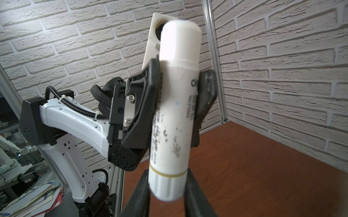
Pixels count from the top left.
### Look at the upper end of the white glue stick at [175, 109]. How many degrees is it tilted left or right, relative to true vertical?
Right by 21°.

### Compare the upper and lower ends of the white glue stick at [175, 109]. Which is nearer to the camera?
The upper end.

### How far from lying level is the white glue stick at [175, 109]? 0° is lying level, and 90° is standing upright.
68°.

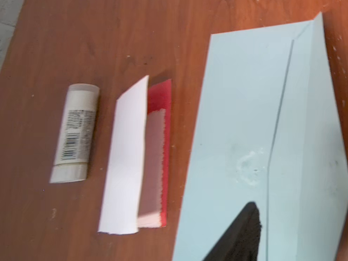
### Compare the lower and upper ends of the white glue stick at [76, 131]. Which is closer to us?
The lower end.

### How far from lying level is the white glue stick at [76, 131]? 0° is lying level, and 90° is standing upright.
0°.

